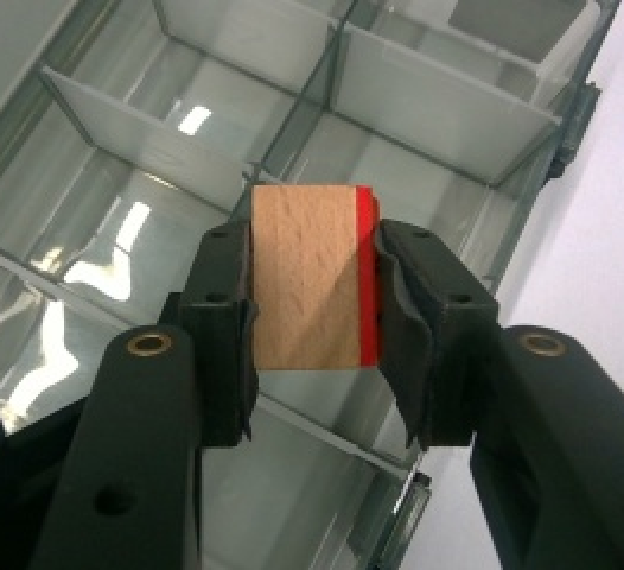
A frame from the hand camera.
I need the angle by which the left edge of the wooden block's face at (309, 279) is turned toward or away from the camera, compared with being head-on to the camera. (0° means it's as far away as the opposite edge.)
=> toward by 5 degrees
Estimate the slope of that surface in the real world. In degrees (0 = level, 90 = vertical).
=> 11 degrees
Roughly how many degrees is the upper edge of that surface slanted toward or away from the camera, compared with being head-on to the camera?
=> away by 2 degrees
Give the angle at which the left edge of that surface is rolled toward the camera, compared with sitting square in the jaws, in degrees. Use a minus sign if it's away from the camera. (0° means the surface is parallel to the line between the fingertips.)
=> 2
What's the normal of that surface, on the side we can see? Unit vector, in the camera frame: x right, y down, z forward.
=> (0.09, -0.03, -1.00)
